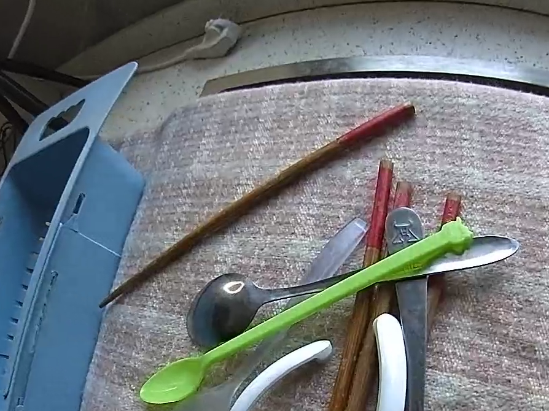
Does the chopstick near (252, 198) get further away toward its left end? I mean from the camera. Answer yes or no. Yes.
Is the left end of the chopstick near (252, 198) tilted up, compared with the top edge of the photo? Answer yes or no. No.
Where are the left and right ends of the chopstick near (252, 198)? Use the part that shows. (101, 308) and (413, 106)
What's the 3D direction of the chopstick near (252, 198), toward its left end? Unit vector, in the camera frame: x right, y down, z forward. [-0.83, 0.54, 0.11]
